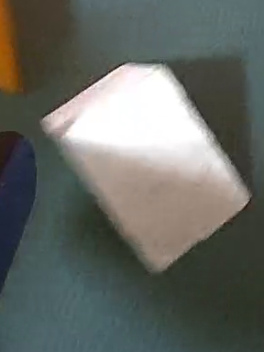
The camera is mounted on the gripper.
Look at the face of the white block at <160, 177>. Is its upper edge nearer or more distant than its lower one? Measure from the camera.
Nearer.
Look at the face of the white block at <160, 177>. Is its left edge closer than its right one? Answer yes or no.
Yes.
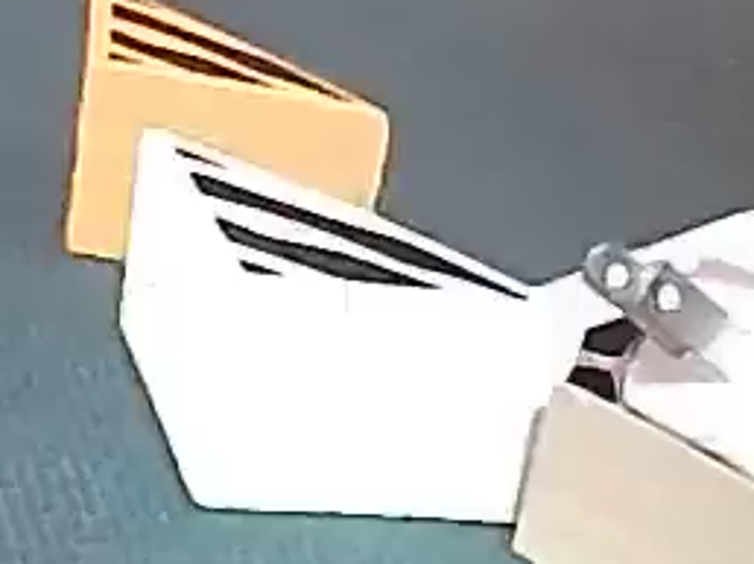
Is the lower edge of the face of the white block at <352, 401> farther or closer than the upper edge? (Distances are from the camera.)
Farther.
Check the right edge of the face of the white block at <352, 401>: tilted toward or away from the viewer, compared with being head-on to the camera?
Away from the viewer.
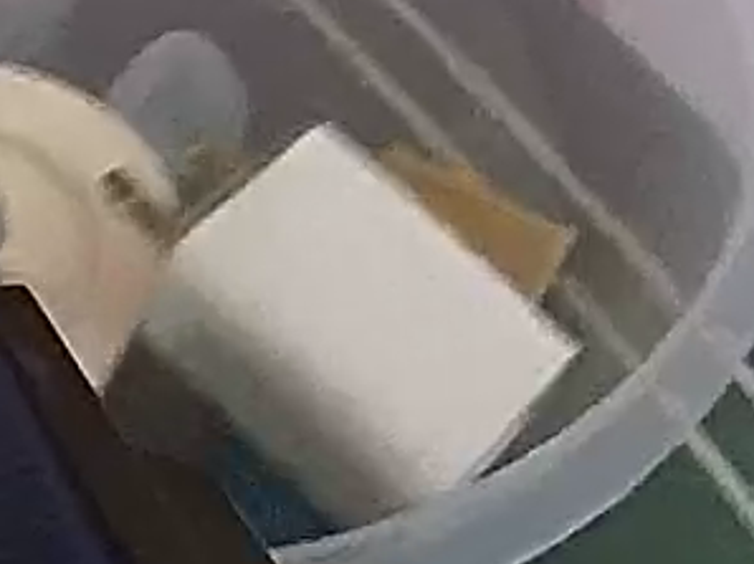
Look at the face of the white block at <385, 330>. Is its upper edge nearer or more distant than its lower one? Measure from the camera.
More distant.
